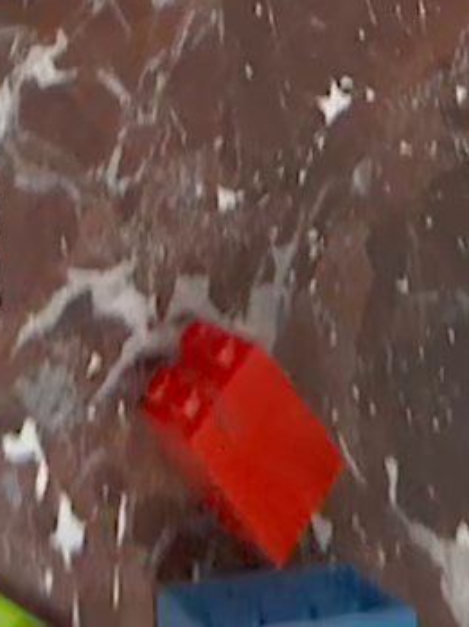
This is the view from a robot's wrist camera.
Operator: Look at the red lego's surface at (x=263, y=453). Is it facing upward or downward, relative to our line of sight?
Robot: Downward
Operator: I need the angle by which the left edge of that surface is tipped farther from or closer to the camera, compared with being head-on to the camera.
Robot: Closer to the camera by 32°
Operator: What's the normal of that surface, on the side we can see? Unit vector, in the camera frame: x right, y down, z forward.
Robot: (0.51, 0.14, -0.85)
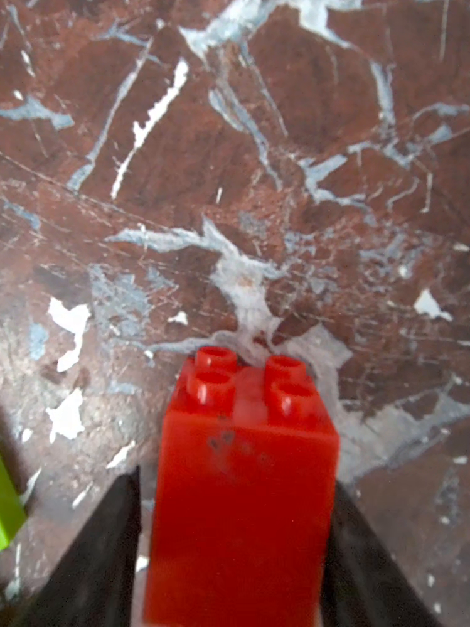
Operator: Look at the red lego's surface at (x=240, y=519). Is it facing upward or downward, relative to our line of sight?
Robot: Downward
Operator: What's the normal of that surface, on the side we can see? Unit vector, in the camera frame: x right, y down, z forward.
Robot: (0.00, 0.15, -0.99)
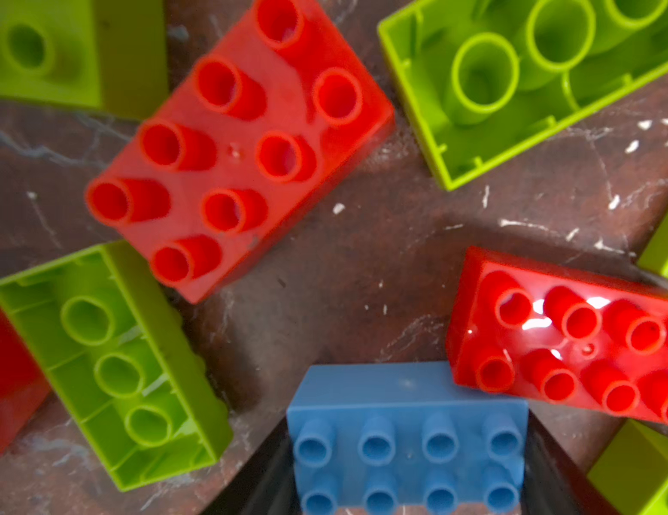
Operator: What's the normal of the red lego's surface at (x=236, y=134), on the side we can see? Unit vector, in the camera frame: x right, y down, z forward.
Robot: (-0.24, 0.24, -0.94)
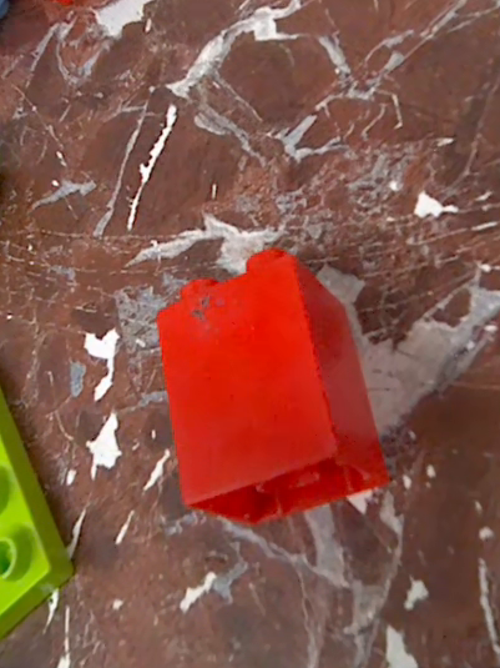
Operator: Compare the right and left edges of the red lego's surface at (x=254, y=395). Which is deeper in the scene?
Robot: The left edge
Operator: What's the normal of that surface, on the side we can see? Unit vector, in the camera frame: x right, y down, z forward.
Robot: (-0.41, -0.27, -0.87)
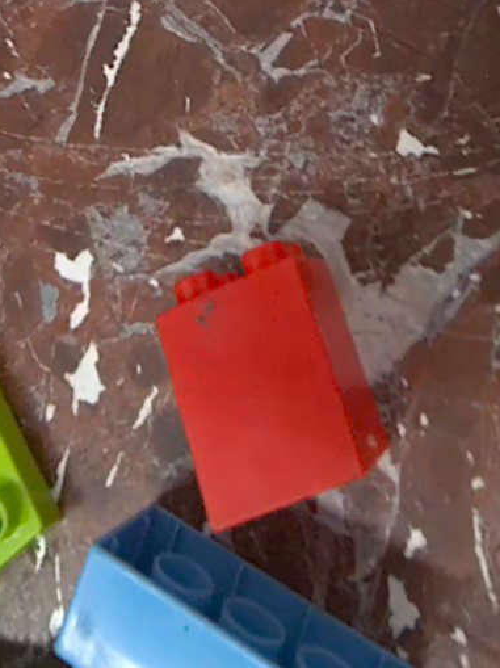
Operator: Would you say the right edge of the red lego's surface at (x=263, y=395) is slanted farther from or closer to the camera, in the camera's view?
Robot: Closer to the camera
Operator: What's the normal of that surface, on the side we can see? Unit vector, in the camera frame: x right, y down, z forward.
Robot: (-0.29, 0.08, -0.95)
